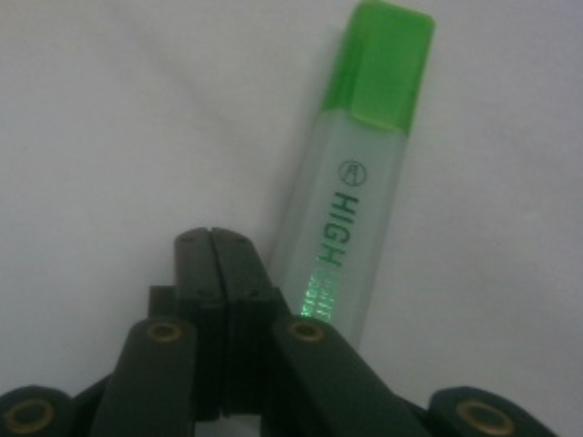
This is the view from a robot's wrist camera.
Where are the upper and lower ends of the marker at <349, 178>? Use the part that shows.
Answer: <397, 2> and <306, 329>
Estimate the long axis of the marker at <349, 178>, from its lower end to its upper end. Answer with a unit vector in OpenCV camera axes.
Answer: x=0.26, y=-0.93, z=0.24
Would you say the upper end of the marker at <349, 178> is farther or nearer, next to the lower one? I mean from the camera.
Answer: farther
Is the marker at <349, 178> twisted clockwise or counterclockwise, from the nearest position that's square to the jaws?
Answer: CW
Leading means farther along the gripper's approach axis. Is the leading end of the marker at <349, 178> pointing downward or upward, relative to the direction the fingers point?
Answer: up
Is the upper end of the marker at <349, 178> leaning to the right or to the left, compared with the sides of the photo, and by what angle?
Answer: right by 16°
